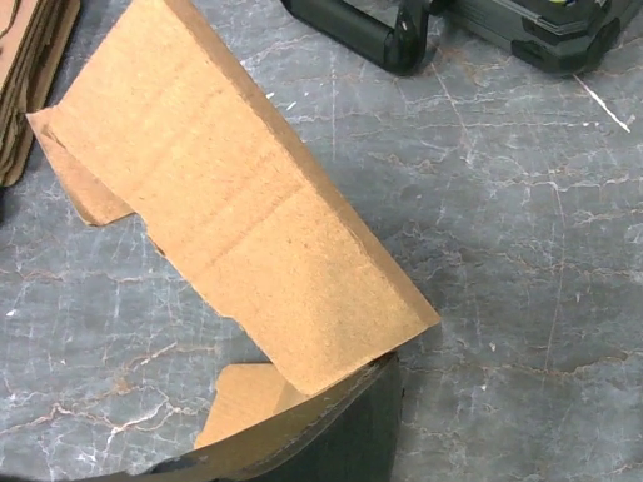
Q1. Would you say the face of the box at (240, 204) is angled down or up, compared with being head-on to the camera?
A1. down

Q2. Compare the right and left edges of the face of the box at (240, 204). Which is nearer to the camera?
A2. right

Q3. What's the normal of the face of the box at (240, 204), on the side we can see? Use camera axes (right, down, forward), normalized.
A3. x=-0.49, y=0.38, z=-0.79

